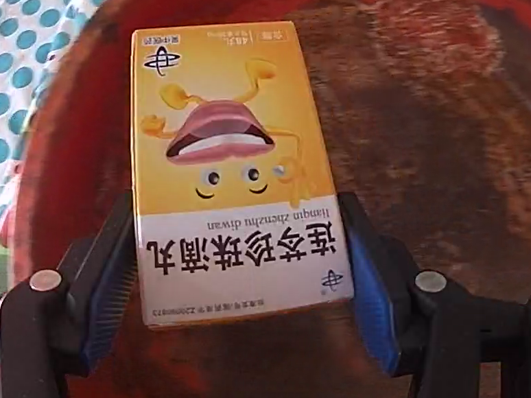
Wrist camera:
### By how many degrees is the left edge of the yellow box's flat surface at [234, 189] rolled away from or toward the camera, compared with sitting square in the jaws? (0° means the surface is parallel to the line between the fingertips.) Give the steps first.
Normal (right, down, forward): (0.13, -0.26, -0.96)
Line between the fingertips: (1.00, -0.01, 0.08)
Result: 3° toward.

